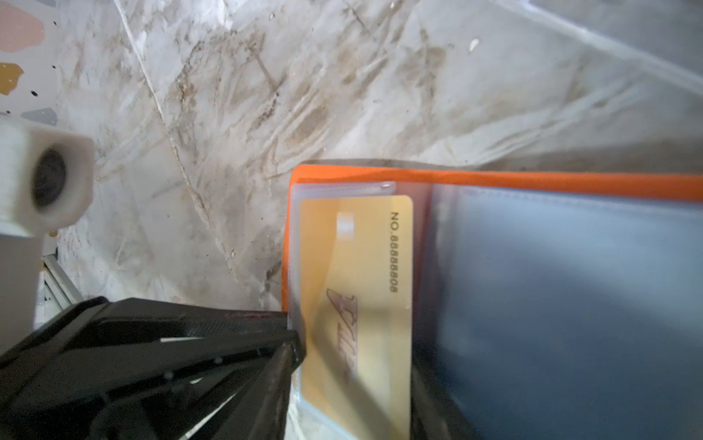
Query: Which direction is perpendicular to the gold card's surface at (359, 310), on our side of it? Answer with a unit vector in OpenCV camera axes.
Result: [-0.61, 0.04, -0.79]
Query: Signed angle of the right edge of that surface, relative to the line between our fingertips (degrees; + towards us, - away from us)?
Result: 39
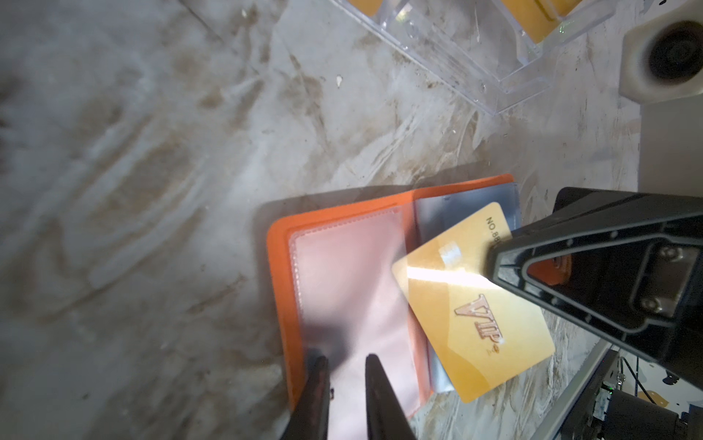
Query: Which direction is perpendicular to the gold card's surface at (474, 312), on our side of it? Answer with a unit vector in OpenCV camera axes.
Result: [0.11, 0.14, -0.98]
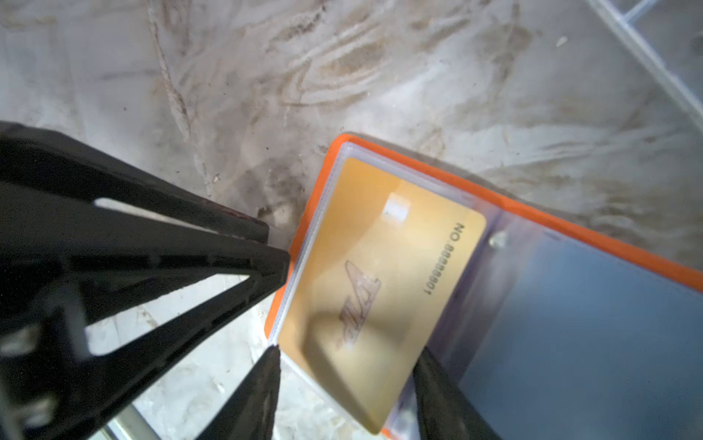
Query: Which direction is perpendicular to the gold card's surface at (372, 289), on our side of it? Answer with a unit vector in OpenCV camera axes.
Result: [-0.41, 0.01, -0.91]
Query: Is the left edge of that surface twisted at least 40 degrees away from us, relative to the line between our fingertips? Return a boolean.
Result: False
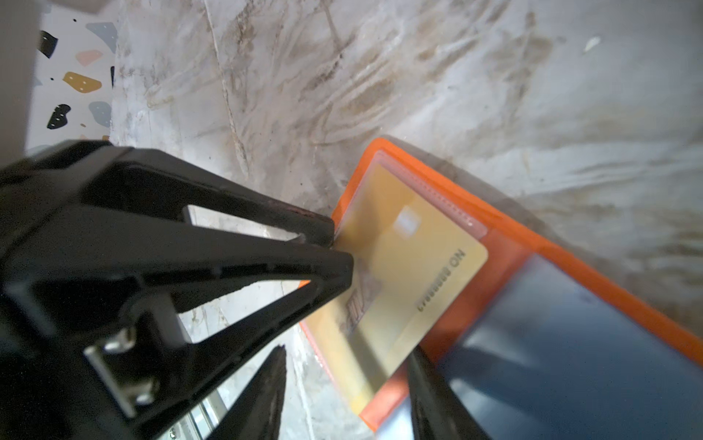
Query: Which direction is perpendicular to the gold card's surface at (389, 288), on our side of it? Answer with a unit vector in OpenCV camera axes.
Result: [-0.64, -0.07, -0.77]
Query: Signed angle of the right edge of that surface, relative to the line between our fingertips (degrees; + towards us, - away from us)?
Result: 41
